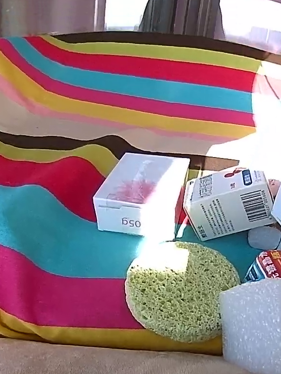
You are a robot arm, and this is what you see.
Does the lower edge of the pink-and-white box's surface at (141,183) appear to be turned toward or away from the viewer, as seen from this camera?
toward

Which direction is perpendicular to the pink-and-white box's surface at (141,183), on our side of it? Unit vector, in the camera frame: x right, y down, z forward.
[0.01, -0.84, -0.54]

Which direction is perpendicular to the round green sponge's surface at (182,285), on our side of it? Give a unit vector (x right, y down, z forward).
[0.03, -0.85, -0.53]

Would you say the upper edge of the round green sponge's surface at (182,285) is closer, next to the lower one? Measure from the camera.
no

